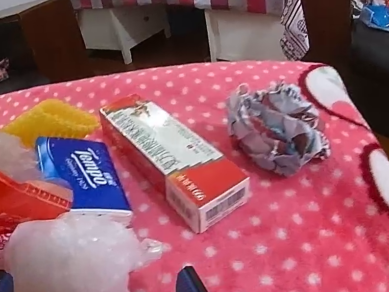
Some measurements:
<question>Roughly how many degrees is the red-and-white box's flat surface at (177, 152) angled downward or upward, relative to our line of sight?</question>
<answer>49 deg up.</answer>
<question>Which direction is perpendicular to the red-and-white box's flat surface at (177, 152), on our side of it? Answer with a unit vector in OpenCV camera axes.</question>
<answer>x=-0.05, y=-0.76, z=-0.65</answer>
